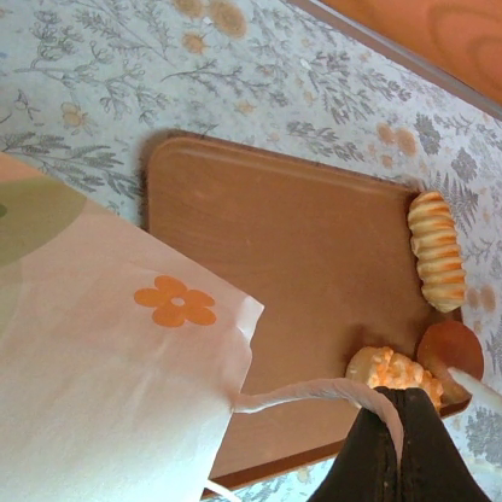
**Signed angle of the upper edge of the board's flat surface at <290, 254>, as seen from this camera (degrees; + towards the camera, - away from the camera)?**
-16

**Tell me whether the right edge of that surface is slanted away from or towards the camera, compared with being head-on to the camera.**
away

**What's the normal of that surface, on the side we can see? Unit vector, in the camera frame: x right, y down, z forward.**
[0.52, -0.23, -0.82]

